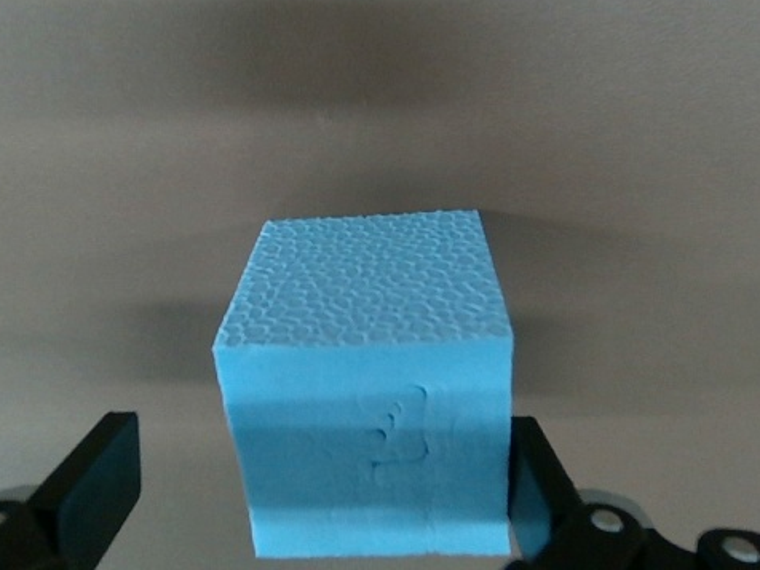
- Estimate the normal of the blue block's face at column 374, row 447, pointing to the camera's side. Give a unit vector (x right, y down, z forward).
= [-0.02, 0.52, -0.86]
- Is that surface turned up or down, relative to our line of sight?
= Down
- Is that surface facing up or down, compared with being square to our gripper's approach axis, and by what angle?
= Down by 18°
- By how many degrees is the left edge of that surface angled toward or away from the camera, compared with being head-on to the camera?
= Away by 2°
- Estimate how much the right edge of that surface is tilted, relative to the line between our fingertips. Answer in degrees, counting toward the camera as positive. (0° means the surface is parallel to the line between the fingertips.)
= 3
